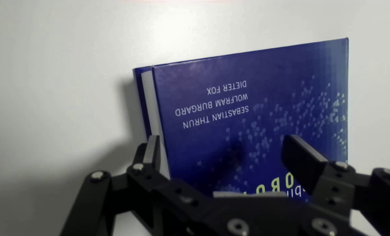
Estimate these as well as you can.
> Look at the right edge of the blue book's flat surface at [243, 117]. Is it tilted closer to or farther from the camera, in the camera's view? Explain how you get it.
Normal (right, down, forward): x=0.48, y=0.12, z=-0.87
Result: Farther from the camera
